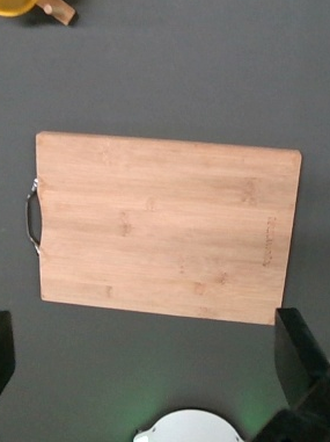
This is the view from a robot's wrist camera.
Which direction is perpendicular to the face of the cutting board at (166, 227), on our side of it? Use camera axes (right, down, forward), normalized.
(-0.12, 0.37, -0.92)

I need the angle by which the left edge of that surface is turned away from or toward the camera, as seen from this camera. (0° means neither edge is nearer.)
Away from the camera by 7 degrees

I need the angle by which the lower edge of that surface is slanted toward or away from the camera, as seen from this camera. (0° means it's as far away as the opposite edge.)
Away from the camera by 23 degrees

